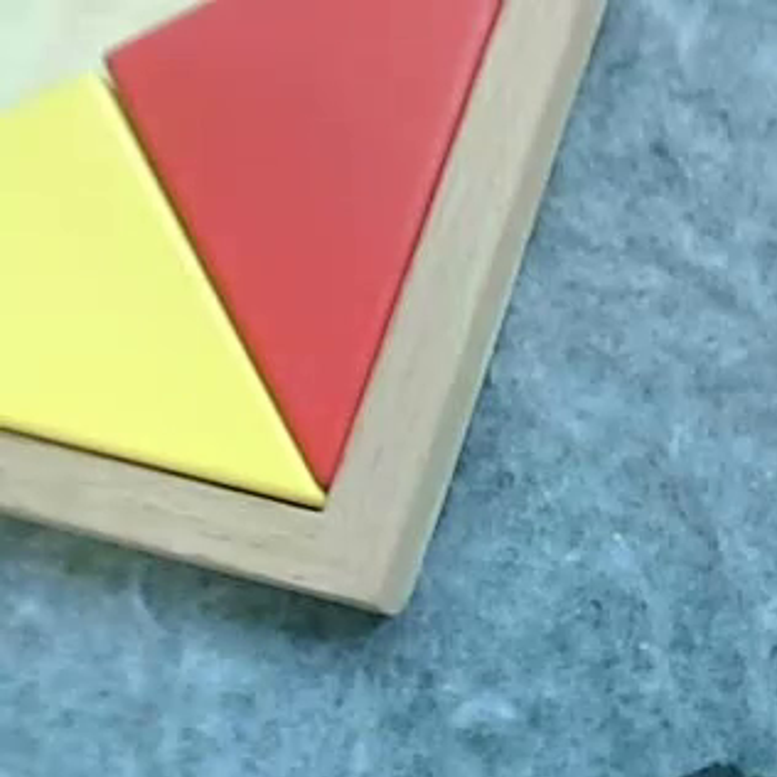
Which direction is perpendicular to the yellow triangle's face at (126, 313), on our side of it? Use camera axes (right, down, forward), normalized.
(-0.34, -0.33, -0.88)
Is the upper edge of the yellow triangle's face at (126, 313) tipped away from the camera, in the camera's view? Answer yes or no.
yes
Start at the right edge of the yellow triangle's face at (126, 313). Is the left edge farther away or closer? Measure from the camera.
farther away
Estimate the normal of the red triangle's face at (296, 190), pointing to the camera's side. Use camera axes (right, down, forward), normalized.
(-0.34, -0.33, -0.88)
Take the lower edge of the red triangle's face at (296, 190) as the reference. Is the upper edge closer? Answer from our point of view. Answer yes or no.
no
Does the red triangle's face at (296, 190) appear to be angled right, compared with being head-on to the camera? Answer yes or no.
no
